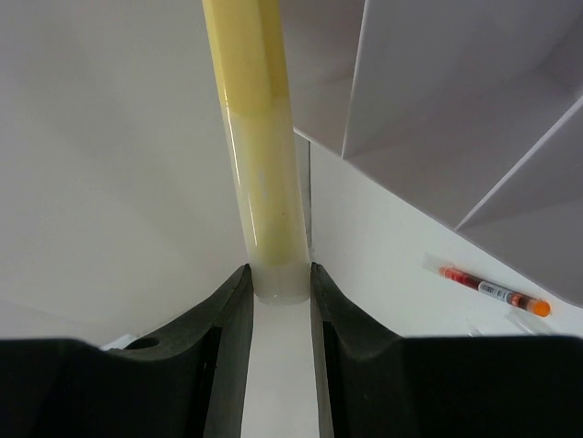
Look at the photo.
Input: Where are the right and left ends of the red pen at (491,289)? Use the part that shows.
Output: (550,311) and (439,269)
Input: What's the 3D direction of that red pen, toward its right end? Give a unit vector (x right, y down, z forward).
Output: (0.22, 0.10, -0.97)
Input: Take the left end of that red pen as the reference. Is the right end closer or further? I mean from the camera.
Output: closer
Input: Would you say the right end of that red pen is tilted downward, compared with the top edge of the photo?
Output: yes
